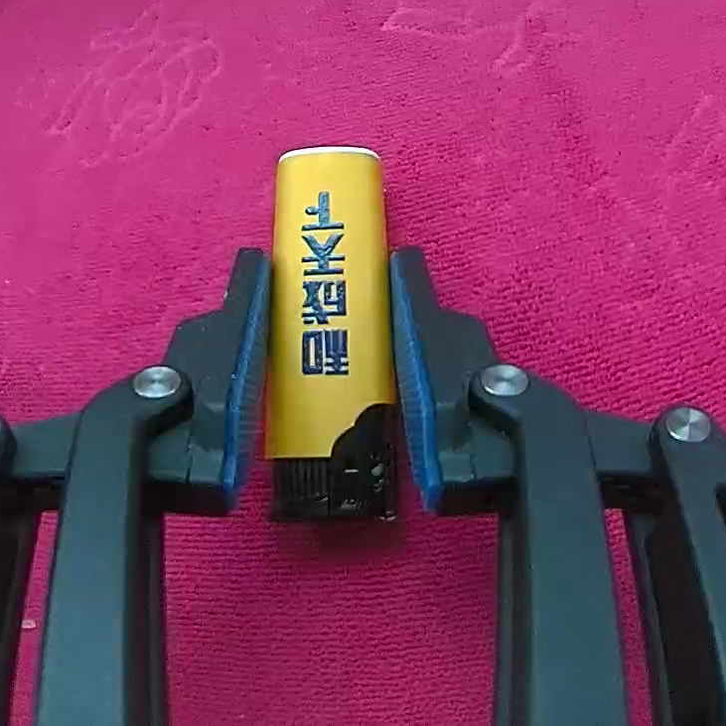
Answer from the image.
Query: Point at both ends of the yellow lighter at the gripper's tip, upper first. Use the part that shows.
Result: (327, 147) and (331, 520)
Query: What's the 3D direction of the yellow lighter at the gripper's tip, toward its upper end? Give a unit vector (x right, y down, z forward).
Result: (-0.03, -0.98, 0.19)
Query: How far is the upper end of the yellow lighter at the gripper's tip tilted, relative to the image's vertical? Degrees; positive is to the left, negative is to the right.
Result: 1
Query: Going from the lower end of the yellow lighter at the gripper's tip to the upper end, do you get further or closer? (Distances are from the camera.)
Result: further
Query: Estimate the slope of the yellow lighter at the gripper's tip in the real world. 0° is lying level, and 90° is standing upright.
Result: 5°
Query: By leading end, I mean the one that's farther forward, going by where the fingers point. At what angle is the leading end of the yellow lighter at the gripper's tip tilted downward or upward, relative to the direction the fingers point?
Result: up by 40°
